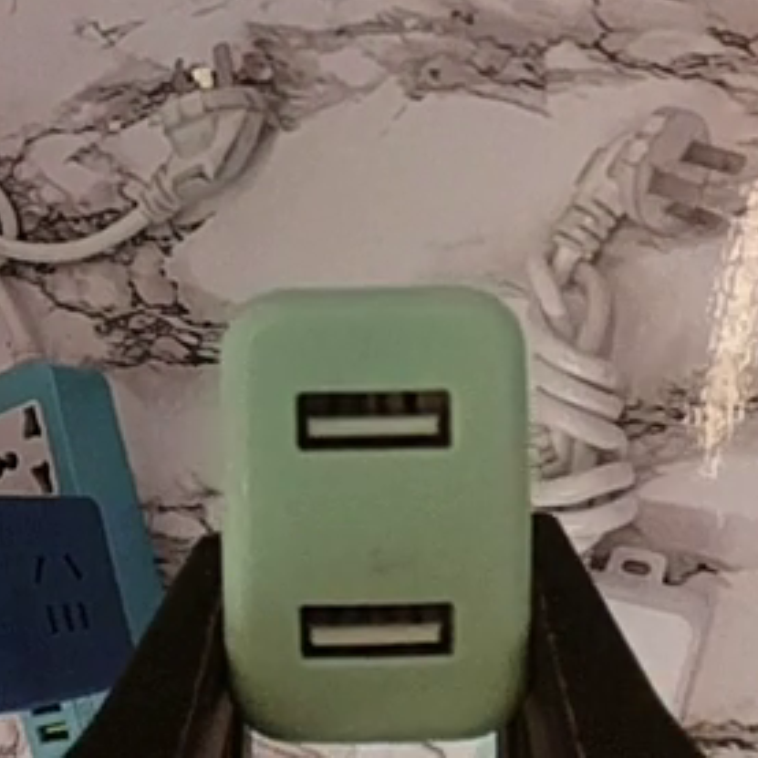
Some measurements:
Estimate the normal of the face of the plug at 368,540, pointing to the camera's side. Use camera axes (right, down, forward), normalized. [-0.03, 0.05, -1.00]
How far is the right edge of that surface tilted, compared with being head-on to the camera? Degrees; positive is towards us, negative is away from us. 2
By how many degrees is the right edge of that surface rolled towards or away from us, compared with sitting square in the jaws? 4 degrees towards
